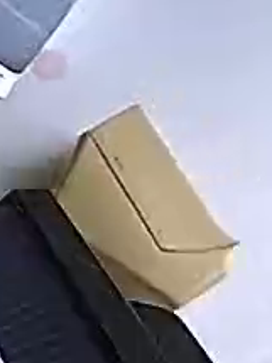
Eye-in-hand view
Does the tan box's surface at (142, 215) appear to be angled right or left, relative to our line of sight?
Right.
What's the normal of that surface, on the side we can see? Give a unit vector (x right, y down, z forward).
(0.35, -0.34, -0.87)
